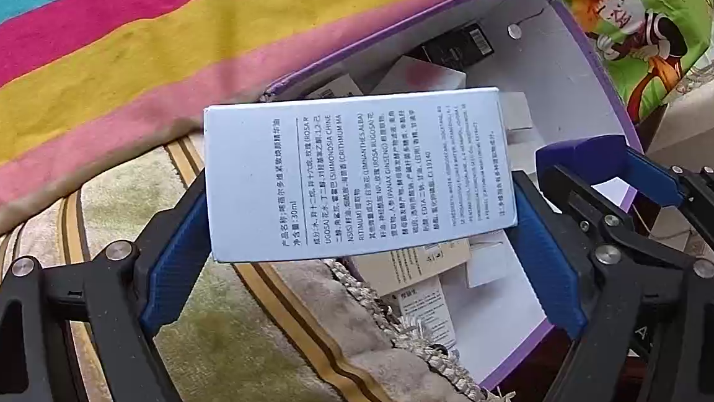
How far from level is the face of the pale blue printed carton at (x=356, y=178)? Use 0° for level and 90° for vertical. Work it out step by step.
Normal (right, down, forward): (0.11, 0.00, -0.99)
Up: (0.34, -0.10, -0.94)
Result: 15°

